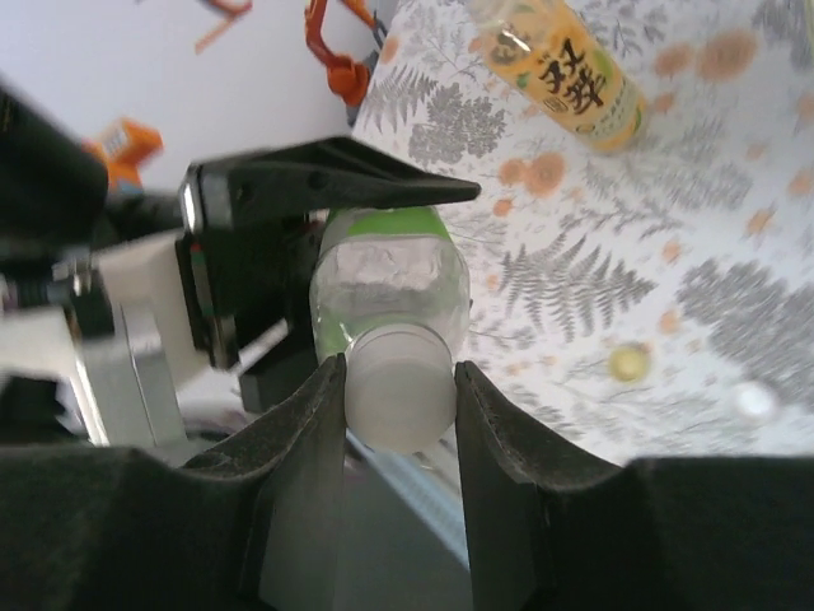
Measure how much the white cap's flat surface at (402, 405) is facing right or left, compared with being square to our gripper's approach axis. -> 8 degrees right.
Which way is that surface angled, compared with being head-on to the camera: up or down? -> Down.
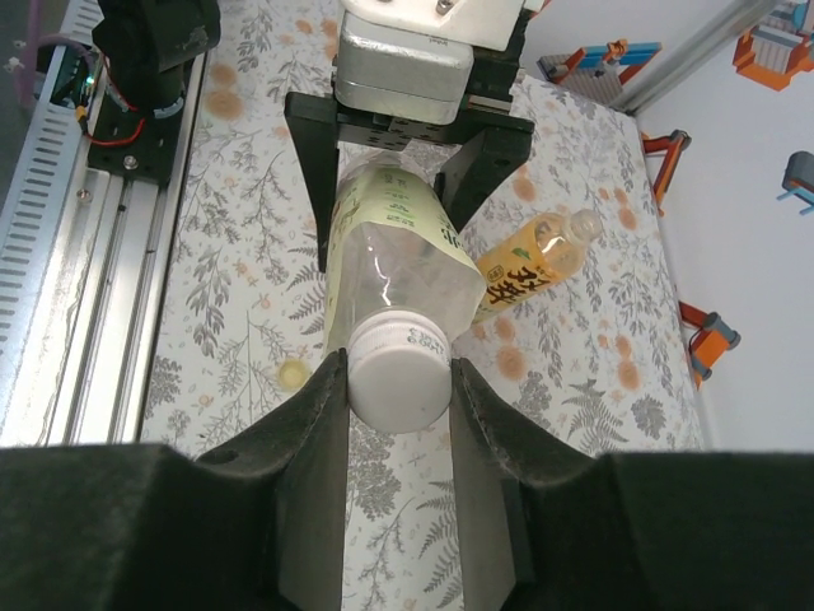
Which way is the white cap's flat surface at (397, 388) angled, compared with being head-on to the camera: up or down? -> Down.
